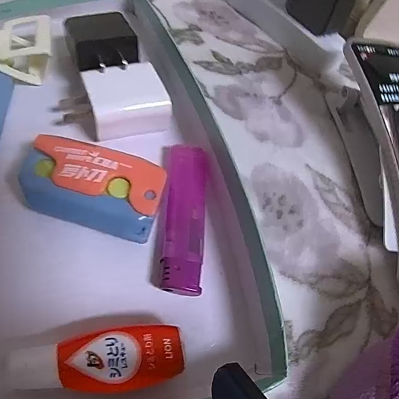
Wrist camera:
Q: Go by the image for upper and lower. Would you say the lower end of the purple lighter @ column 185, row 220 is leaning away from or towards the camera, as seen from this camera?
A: towards
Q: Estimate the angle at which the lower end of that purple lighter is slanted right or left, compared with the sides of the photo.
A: 4° left
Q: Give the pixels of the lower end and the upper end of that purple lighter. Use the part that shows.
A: column 178, row 294 and column 189, row 145
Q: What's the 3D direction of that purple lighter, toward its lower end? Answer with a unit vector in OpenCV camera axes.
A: x=-0.05, y=0.87, z=-0.49
